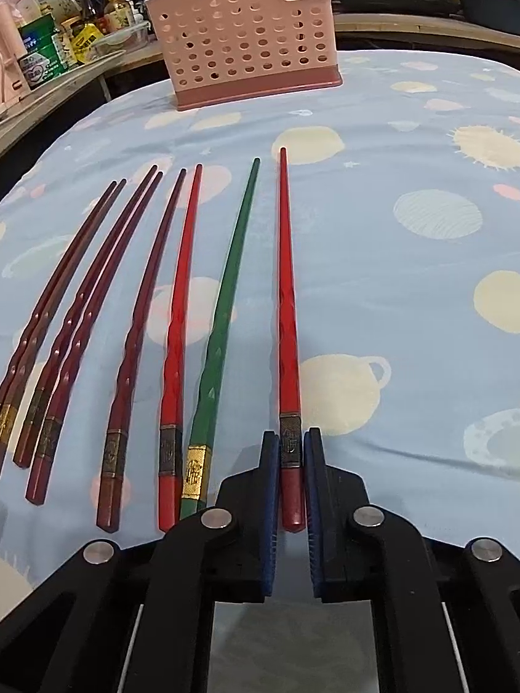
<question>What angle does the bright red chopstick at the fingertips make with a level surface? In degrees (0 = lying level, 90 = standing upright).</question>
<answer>1°</answer>
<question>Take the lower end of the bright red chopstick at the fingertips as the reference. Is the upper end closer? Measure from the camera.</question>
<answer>No</answer>
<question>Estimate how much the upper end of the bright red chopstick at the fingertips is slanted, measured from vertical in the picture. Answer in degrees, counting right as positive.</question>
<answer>-2</answer>
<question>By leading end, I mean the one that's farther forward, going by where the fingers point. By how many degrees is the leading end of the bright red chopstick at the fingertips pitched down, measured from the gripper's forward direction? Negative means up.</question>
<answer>-40</answer>
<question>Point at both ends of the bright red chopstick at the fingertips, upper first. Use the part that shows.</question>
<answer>(282, 147) and (294, 532)</answer>
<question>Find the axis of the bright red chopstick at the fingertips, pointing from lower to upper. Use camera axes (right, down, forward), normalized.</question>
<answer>(0.02, -0.81, 0.58)</answer>
